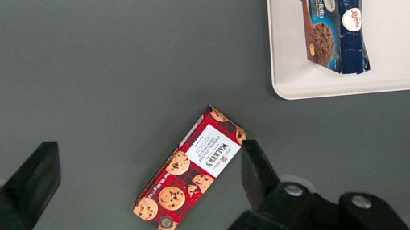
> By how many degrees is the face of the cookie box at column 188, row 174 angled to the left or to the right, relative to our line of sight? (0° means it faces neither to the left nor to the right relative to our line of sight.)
1 deg right
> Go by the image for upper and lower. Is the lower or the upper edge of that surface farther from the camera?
lower
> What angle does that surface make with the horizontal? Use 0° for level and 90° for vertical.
2 deg
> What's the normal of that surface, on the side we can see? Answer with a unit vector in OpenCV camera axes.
(0.07, 0.38, -0.92)
